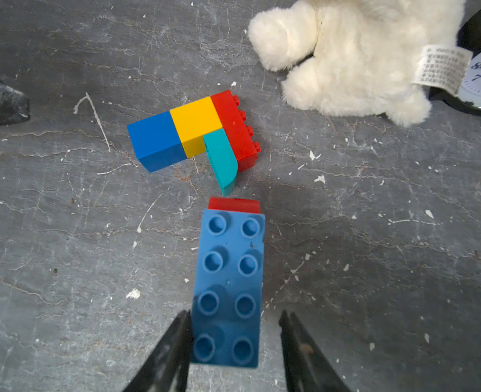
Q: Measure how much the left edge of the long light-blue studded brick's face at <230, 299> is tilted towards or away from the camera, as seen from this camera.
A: Away from the camera by 4°.
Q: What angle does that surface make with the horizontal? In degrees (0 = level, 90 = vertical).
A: 5°.
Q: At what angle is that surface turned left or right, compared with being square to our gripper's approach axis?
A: Left by 1°.
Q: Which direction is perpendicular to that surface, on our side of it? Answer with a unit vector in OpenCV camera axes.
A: [-0.02, -0.18, -0.98]
